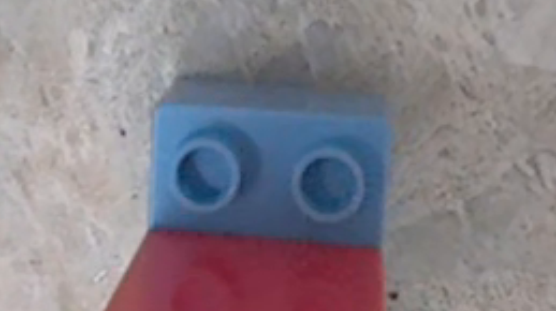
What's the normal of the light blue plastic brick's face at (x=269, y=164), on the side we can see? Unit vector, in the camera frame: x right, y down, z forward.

x=-0.05, y=0.24, z=-0.97

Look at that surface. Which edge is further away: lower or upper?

The lower edge

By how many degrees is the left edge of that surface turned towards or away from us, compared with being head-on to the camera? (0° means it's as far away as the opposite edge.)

3 deg away from us

